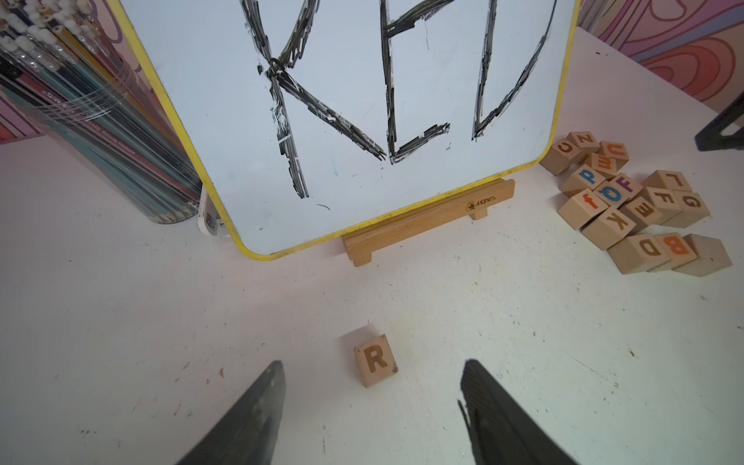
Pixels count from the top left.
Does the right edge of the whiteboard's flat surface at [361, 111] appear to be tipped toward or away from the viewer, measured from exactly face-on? away
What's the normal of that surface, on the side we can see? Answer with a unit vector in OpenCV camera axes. (0.35, 0.48, -0.81)
